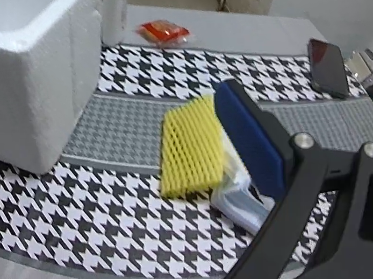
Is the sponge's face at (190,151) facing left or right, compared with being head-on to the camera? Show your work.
Normal (right, down, forward): [-0.50, -0.48, -0.72]
Result: Left

